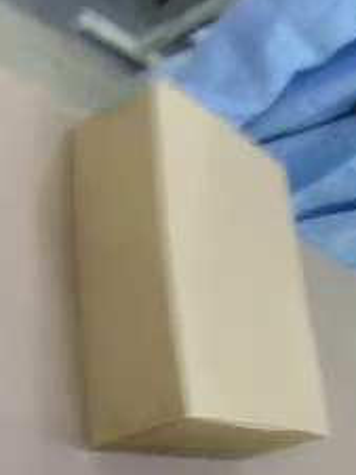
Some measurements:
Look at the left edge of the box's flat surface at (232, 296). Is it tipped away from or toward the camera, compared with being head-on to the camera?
Toward
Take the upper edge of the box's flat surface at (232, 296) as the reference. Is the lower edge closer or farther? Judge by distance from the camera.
Closer
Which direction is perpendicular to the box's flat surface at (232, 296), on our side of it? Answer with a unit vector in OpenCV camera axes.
(0.76, -0.34, -0.55)
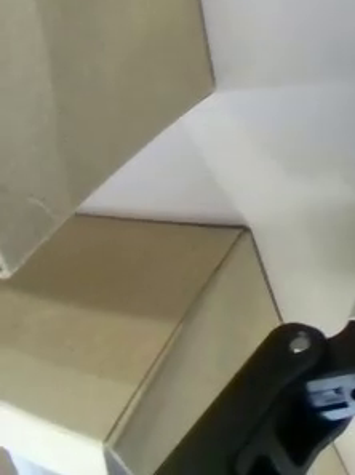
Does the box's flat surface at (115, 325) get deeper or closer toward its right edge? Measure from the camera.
Closer
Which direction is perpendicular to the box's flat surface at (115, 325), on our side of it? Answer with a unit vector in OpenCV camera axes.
(-0.33, -0.80, -0.49)
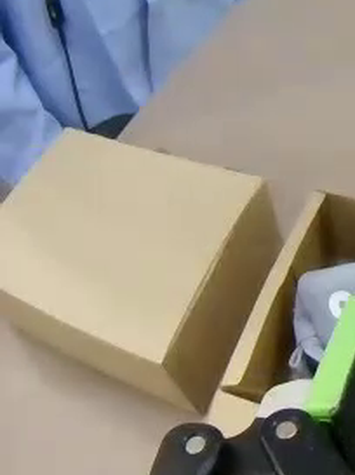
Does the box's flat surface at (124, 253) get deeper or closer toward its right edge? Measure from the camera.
Closer
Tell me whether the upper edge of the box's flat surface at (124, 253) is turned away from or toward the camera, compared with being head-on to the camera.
Away
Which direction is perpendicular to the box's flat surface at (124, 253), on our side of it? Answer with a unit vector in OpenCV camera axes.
(-0.23, -0.60, -0.77)
